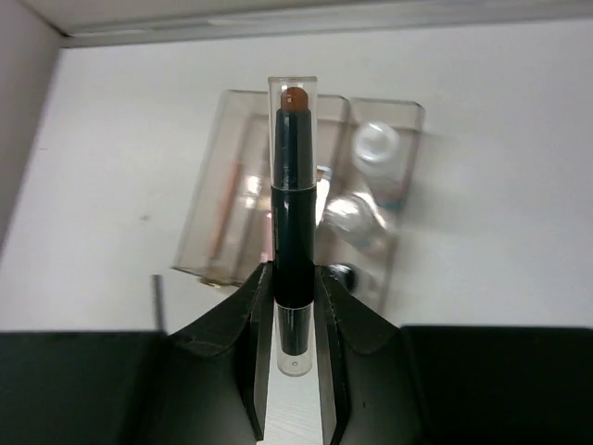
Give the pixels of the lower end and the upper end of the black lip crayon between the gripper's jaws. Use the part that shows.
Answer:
(x=295, y=375) and (x=293, y=78)
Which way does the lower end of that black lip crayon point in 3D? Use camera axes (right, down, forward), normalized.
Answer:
[0.00, 0.94, 0.34]
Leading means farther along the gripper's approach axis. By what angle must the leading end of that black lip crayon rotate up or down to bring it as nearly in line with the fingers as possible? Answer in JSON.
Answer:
{"turn": "down", "degrees": 61}
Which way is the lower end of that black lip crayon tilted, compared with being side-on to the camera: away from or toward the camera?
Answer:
away
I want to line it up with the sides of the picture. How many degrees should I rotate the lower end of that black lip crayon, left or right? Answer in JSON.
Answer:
{"turn": "none", "degrees": 0}
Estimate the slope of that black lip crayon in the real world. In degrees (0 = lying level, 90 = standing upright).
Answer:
30°
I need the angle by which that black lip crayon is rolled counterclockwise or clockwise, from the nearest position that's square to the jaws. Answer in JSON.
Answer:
{"direction": "none", "degrees": 0}
